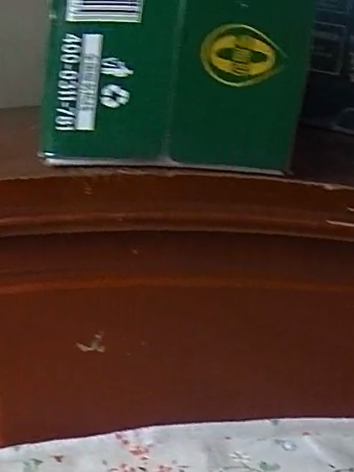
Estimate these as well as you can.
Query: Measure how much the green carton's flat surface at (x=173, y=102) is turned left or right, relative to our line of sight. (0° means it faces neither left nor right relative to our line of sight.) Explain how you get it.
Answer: Normal (right, down, forward): (0.06, 0.29, -0.96)
Result: Right by 3 degrees
